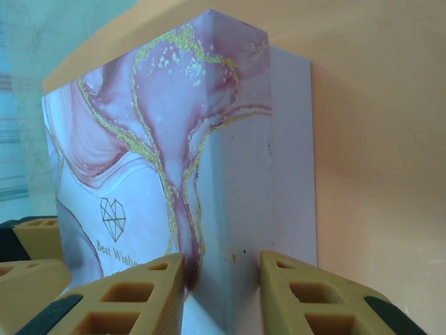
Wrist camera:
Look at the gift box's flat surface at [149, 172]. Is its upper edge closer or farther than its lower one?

closer

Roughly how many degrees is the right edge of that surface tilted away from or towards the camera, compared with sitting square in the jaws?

41 degrees towards the camera

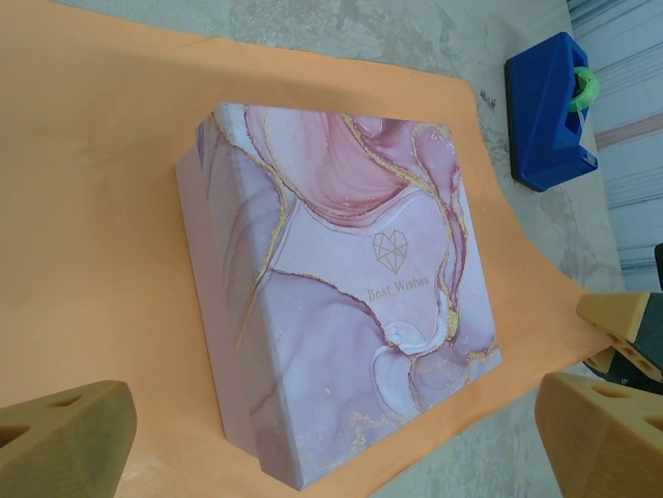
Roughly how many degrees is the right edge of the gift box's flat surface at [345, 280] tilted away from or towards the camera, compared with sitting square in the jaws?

37 degrees away from the camera

